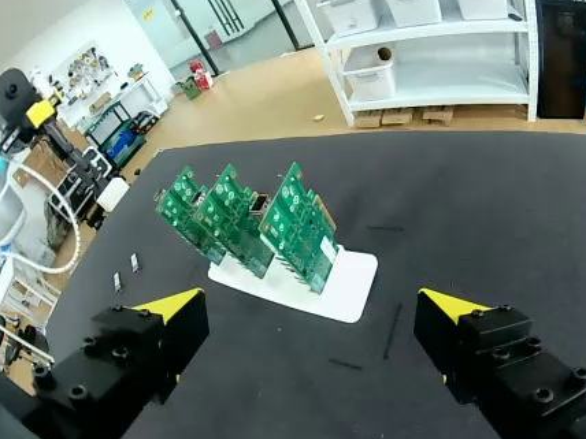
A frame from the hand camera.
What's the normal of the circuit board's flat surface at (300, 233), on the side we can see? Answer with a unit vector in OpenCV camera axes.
x=0.82, y=0.09, z=-0.56
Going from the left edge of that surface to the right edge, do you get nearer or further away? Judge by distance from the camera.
Further away
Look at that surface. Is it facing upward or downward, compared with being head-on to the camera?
Down
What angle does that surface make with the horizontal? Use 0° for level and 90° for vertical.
89 degrees
